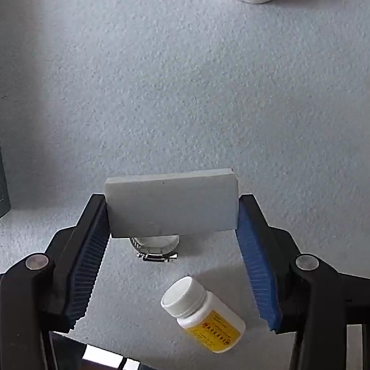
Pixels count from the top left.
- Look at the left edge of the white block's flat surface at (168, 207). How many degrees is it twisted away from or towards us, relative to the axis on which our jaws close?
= 2 degrees away from us
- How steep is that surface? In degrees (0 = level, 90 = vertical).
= 6 degrees
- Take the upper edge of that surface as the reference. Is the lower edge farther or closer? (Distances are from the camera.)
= farther
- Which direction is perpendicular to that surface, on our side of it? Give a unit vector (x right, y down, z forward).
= x=0.00, y=0.30, z=-0.95
